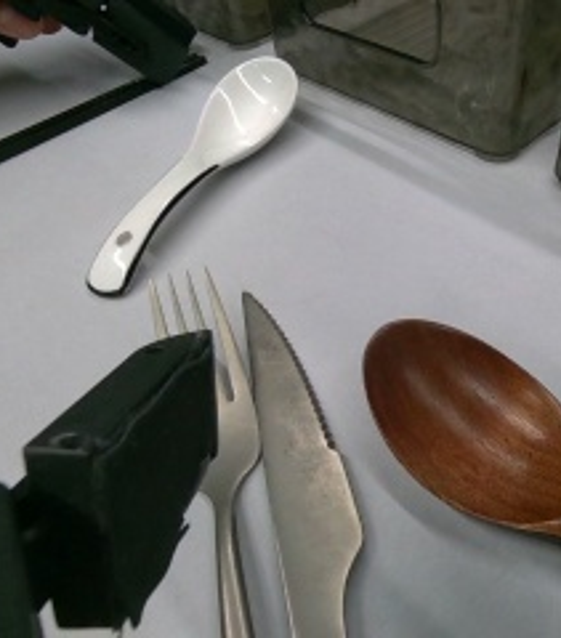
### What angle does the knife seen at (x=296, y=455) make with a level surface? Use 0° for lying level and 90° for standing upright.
1 degree

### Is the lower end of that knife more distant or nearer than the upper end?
nearer

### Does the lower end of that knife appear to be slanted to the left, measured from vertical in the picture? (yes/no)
no

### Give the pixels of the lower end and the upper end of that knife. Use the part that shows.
(x=341, y=636) and (x=256, y=291)

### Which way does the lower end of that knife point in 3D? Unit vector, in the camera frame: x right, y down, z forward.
[0.18, 0.69, -0.70]

